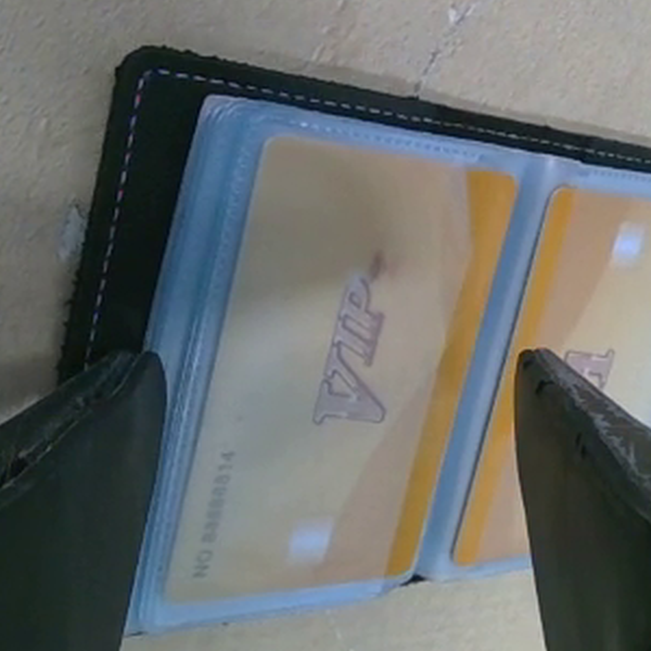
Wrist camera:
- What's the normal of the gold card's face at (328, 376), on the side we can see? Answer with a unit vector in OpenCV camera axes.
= [0.47, 0.37, -0.80]
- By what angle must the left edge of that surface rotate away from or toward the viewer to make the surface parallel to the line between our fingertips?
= turn it 31 deg away from the viewer
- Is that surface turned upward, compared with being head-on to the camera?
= nope
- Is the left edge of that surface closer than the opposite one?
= yep
